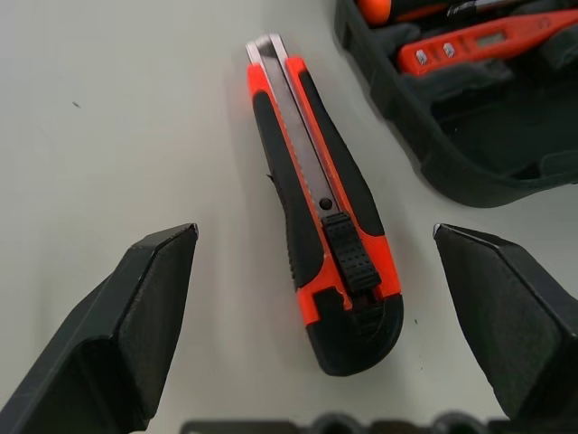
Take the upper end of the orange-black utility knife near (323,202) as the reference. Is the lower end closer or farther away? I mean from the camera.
closer
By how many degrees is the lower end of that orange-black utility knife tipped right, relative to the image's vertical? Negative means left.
17
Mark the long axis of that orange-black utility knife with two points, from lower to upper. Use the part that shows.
(375,368) and (270,34)
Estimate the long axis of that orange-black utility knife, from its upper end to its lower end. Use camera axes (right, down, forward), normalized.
x=0.23, y=0.88, z=-0.41
